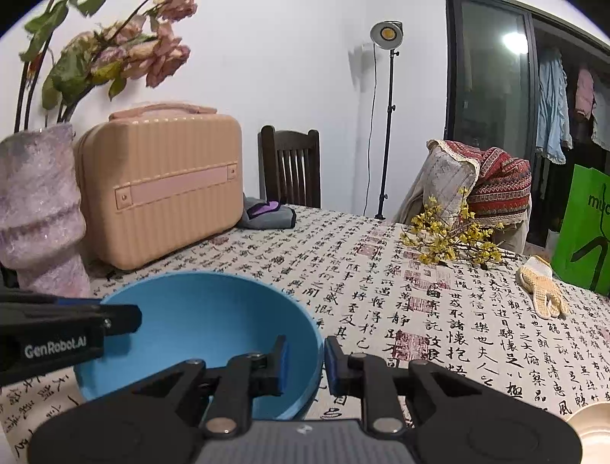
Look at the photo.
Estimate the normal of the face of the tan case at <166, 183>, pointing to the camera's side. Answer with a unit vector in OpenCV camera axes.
[0.87, 0.18, -0.46]
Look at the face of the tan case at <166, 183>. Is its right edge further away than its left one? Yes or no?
yes
